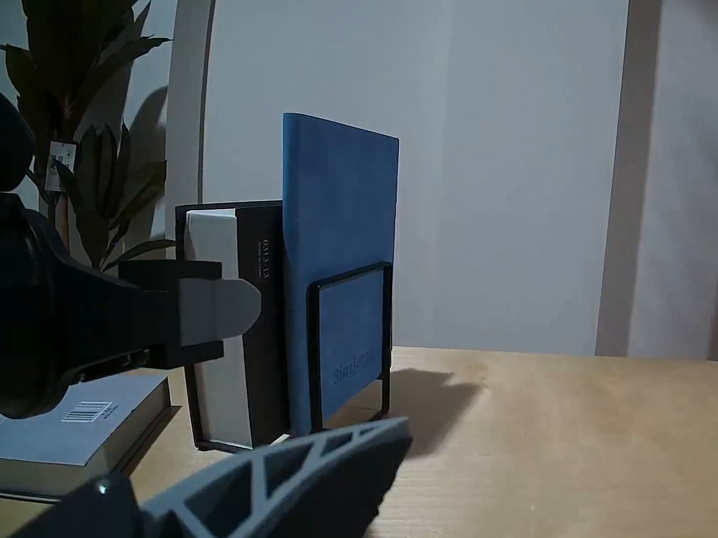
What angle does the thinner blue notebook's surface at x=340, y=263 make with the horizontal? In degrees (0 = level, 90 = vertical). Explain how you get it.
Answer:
Normal (right, down, forward): [0.89, 0.09, -0.45]
Up: [0.00, -0.98, -0.17]
Result: 90°
